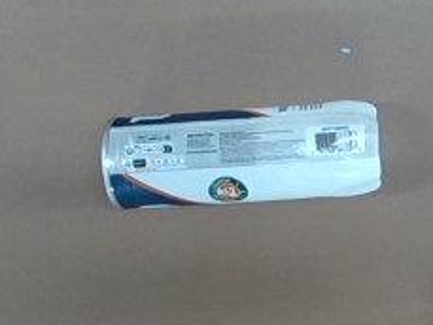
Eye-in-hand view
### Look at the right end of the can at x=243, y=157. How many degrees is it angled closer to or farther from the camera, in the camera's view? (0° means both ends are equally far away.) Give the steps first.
Ends: right x=379, y=151; left x=102, y=162
Axis, left to right (right, down, forward): (0.98, -0.04, -0.20)
Result: 10 deg closer

